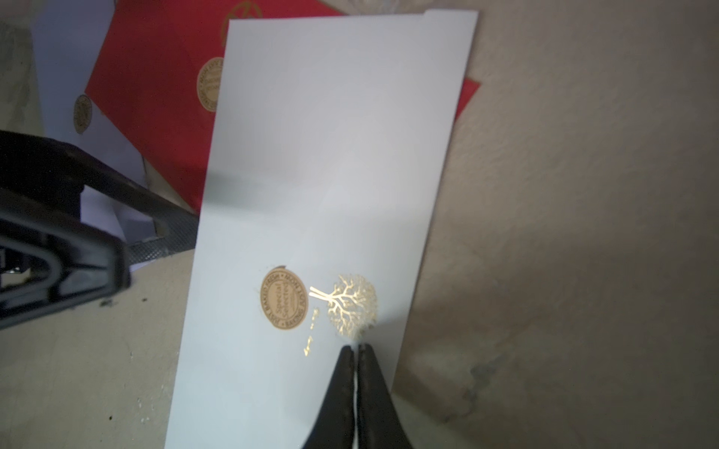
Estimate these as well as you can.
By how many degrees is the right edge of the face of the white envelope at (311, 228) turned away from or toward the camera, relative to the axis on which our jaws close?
21 deg toward

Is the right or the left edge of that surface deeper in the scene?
left

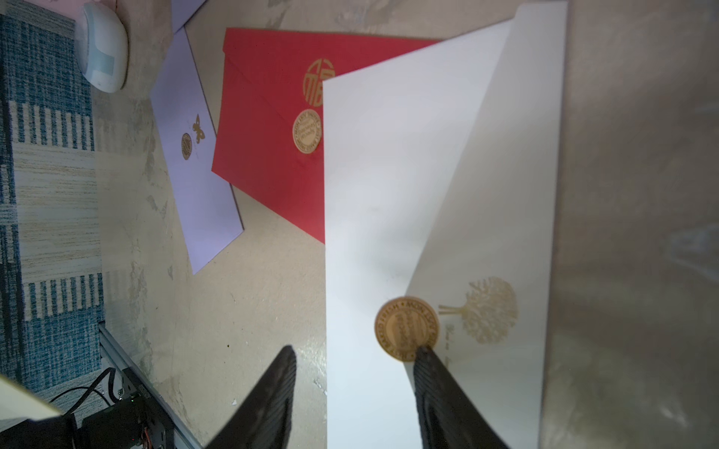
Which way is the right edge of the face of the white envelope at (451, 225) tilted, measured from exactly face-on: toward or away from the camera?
toward

